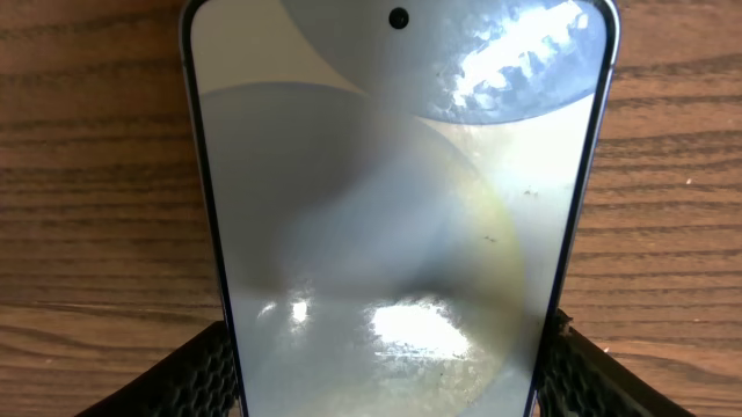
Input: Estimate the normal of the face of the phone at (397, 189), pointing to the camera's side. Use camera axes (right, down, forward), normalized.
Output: [-0.01, 0.33, -0.94]
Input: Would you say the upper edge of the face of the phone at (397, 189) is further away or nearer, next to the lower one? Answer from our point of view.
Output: nearer
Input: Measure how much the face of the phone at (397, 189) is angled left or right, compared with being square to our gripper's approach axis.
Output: 1° left
